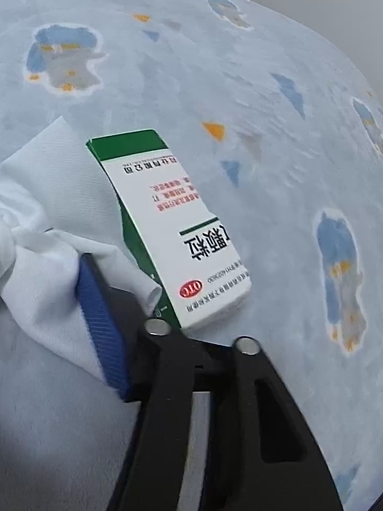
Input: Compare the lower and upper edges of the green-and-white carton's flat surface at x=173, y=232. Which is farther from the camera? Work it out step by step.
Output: Normal (right, down, forward): x=0.48, y=-0.40, z=-0.78
Result: Upper
